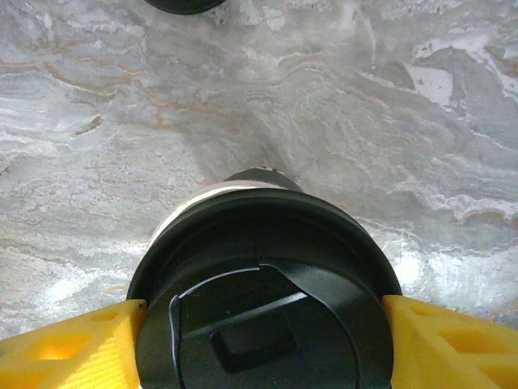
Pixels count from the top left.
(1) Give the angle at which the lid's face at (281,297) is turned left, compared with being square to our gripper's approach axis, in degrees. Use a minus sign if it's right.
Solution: 0
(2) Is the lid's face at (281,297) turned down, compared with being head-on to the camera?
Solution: yes
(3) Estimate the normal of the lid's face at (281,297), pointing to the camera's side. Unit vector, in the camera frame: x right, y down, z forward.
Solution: (0.00, 0.26, -0.97)
